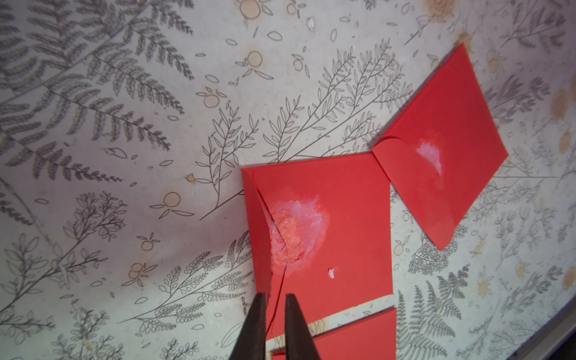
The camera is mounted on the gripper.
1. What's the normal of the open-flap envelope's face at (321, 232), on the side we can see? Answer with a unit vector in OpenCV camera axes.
[0.33, 0.09, -0.94]
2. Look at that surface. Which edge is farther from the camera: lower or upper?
the lower edge
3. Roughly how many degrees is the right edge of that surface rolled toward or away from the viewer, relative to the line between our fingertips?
away from the viewer by 17°
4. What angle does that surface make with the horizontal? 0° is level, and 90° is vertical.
2°
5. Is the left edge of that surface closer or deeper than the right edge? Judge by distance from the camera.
closer
